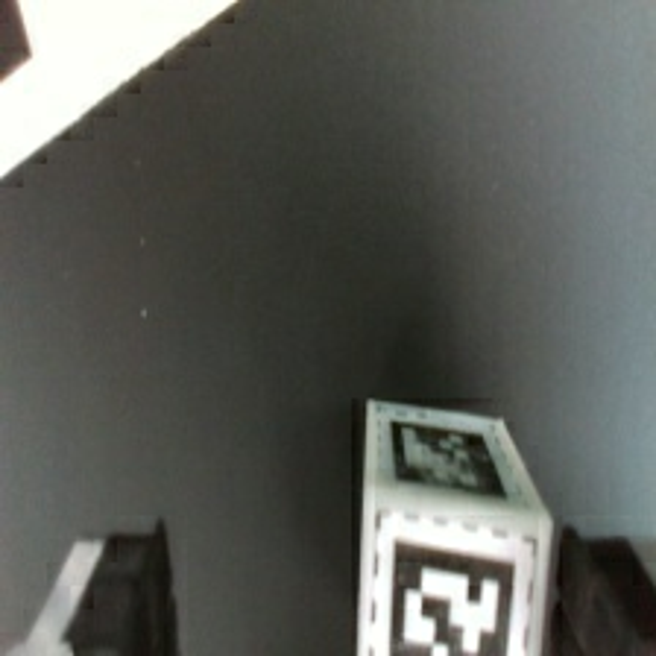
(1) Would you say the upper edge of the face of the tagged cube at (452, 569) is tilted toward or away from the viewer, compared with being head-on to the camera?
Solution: Toward
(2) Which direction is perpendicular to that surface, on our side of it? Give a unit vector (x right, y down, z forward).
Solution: x=-0.11, y=0.19, z=-0.98
